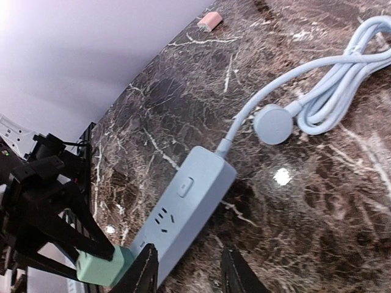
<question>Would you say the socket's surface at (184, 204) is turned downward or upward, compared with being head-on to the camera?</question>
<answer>up</answer>
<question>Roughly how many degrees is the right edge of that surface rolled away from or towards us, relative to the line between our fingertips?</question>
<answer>towards by 37 deg</answer>
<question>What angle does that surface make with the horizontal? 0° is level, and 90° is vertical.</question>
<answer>3 deg</answer>
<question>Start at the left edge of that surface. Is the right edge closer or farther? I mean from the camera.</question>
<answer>closer</answer>
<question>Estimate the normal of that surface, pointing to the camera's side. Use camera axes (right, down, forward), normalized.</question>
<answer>[-0.59, -0.43, -0.68]</answer>
